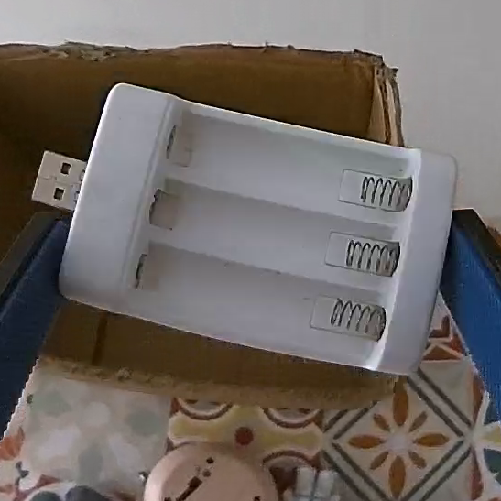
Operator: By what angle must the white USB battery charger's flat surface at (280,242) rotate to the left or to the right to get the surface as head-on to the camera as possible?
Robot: Turn it to the left by 3 degrees.
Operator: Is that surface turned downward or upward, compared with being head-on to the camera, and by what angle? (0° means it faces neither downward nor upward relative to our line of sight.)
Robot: Upward by 1 degree.
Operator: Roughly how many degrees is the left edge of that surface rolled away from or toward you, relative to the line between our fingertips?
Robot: 0 degrees.
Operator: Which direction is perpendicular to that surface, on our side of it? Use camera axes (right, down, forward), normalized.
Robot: (0.00, -0.01, -1.00)
